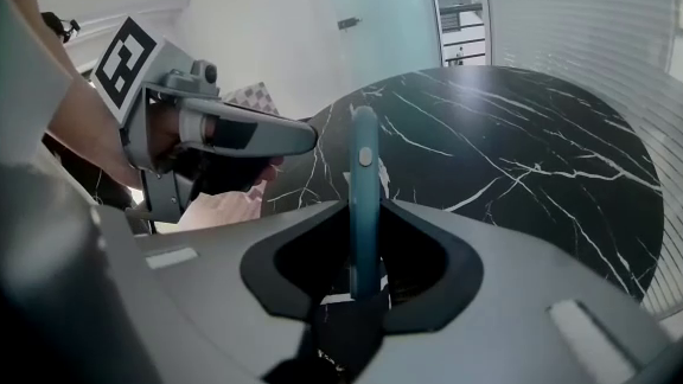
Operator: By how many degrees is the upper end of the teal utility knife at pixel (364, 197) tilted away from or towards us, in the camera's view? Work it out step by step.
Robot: Ends: upper (365, 107); lower (364, 299)
Axis, lower to upper (right, down, forward): [0.03, -1.00, -0.04]
Result: towards us by 5°
